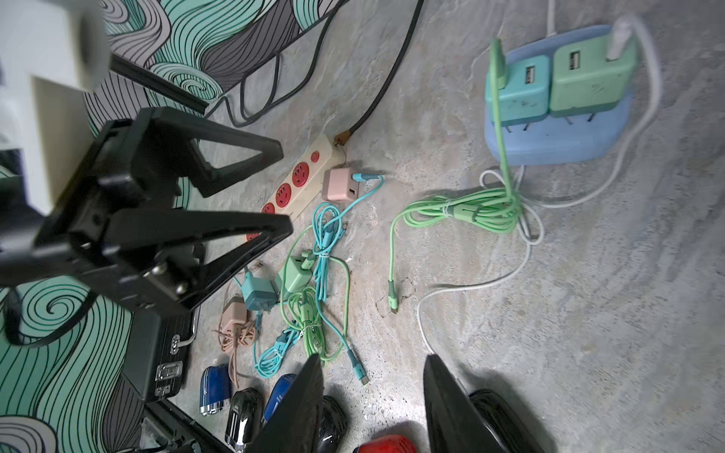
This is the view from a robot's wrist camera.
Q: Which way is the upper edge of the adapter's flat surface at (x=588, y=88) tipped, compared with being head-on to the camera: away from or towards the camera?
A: Towards the camera.
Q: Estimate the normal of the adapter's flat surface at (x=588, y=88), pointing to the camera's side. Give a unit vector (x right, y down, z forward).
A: x=-0.16, y=0.98, z=-0.14
